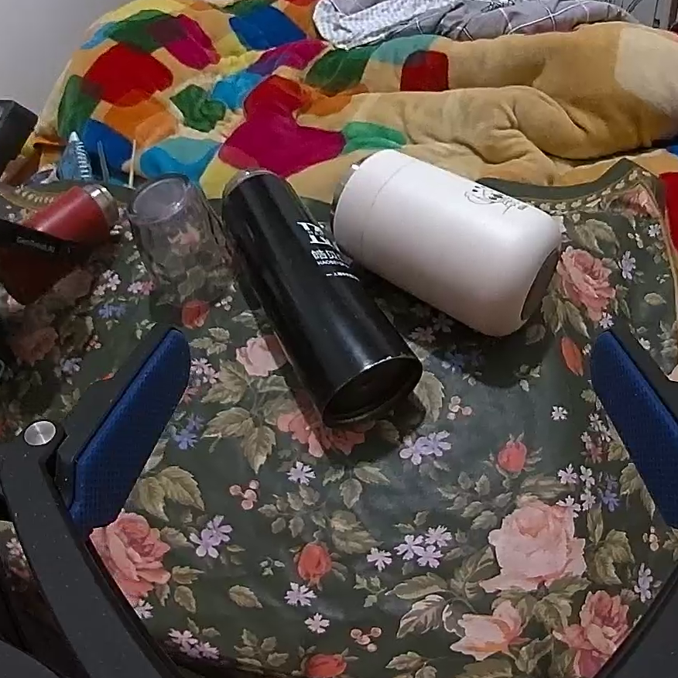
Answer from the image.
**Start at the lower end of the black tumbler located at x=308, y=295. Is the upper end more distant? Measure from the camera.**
yes

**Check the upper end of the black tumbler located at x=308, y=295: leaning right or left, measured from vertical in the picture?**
left

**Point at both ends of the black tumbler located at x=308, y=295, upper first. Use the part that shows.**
x=235, y=175 and x=385, y=410

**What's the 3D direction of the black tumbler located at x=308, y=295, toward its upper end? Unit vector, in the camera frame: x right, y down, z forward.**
[-0.46, -0.70, 0.54]

